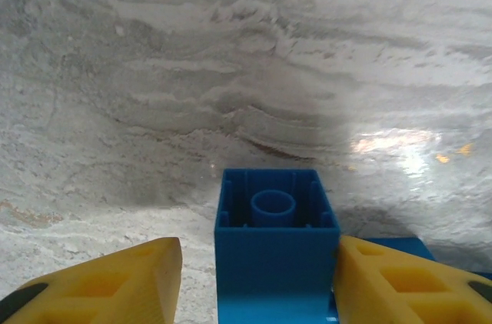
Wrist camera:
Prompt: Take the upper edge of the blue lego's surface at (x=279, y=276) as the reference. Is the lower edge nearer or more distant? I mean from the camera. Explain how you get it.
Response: Normal (right, down, forward): (0.01, 0.48, -0.87)
Result: more distant

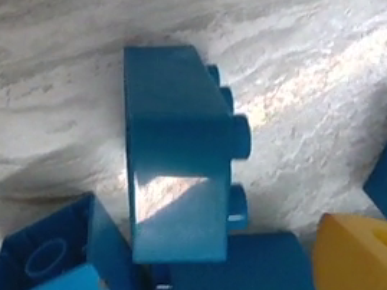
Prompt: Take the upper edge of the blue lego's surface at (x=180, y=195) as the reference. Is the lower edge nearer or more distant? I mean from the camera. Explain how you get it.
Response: Normal (right, down, forward): (0.14, 0.41, -0.90)
Result: more distant

